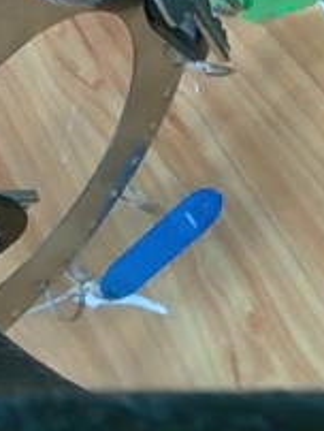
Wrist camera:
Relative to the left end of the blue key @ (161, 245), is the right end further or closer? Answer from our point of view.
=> Closer.
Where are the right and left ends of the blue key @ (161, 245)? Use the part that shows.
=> (220, 192) and (102, 297)
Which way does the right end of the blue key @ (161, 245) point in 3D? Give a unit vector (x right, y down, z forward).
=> [0.69, -0.66, -0.29]
